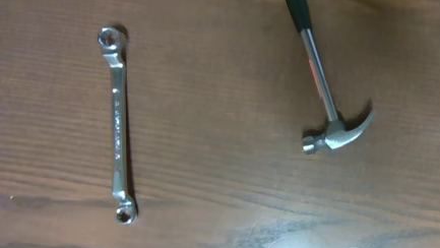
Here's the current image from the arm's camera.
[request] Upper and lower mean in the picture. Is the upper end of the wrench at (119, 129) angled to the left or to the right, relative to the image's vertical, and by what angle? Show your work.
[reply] Ends: upper (115, 28); lower (123, 224)
Result: left by 2°
